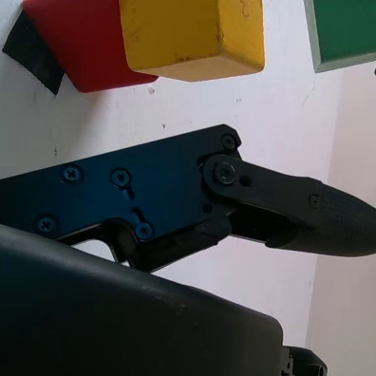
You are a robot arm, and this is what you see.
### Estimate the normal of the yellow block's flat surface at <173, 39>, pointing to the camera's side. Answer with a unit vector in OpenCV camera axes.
(-0.49, 0.14, -0.86)

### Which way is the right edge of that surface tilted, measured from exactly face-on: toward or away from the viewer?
Toward

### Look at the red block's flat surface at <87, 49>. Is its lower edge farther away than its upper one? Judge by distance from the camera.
Yep

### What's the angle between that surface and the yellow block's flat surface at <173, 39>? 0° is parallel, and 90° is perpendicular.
36°

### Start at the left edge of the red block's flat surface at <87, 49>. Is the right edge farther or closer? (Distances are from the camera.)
Closer

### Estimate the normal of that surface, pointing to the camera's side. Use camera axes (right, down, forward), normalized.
(-0.34, 0.70, -0.63)

